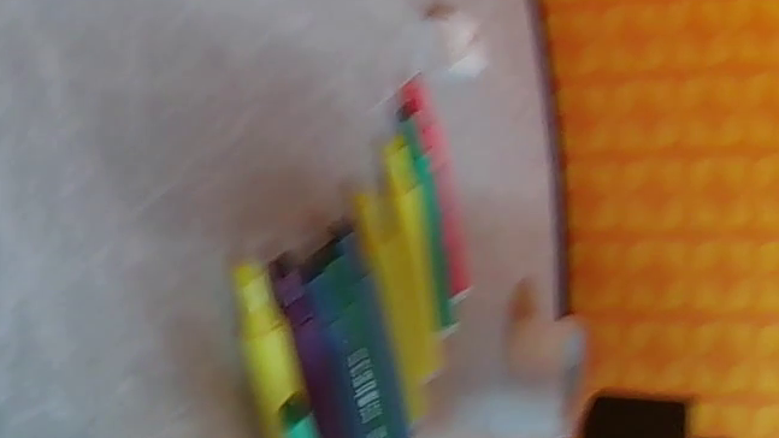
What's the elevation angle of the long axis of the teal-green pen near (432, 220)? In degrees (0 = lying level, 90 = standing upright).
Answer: 3 degrees.
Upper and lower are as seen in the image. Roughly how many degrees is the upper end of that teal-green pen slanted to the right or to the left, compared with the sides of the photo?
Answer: 10 degrees left.
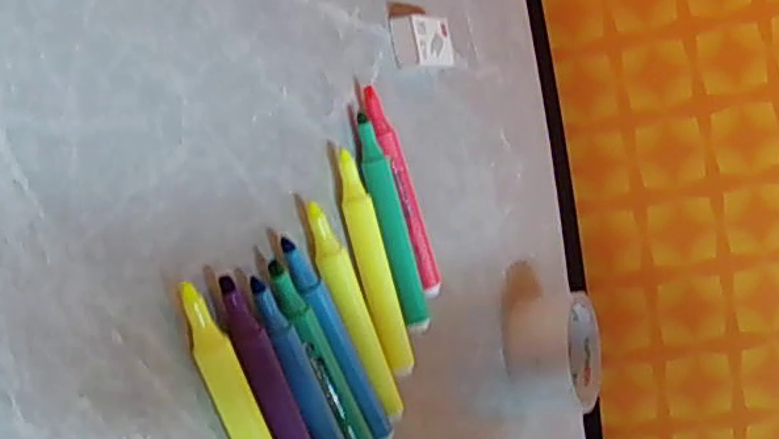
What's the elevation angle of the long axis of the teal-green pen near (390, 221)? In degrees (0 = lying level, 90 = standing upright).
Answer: 4 degrees.
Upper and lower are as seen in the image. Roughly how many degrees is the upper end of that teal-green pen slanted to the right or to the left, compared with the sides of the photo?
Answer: 16 degrees left.
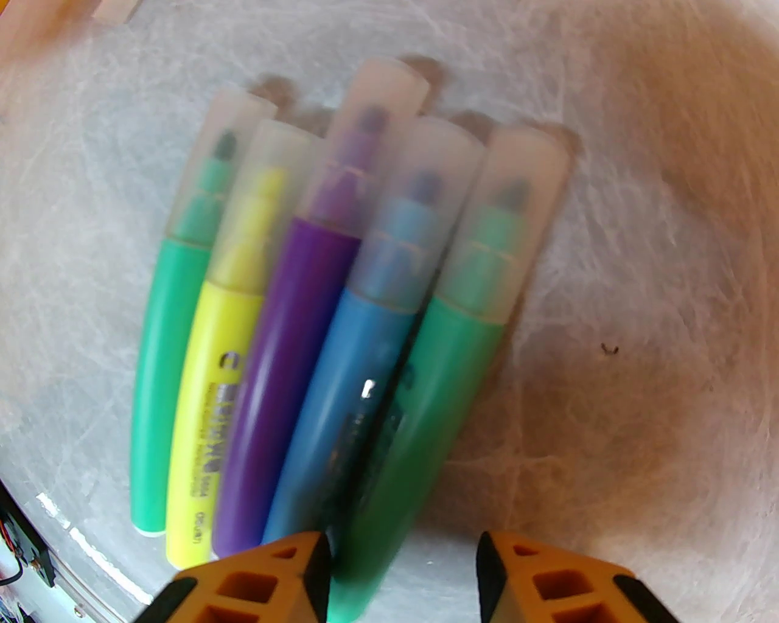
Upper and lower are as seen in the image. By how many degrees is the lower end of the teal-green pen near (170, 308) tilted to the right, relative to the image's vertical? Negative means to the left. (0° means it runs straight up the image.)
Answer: -12
